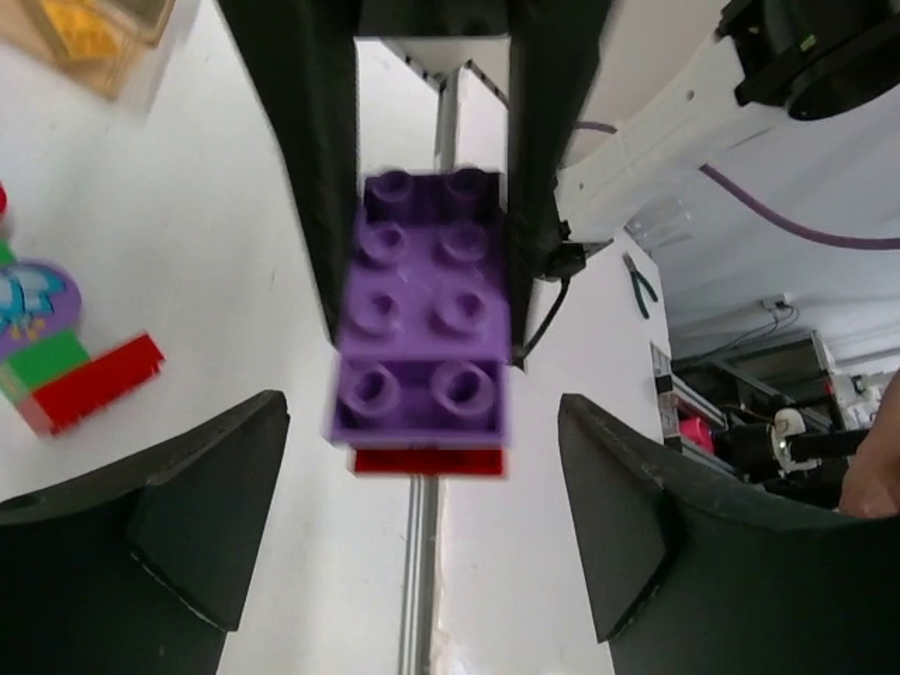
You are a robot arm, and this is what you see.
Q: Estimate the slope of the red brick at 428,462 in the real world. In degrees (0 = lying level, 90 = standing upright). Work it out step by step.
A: Ends: right 504,462; left 353,460
Axis, left to right (right, down, forward): (0.99, 0.04, 0.13)
Up: (0.73, -0.29, -0.61)
Result: 40 degrees
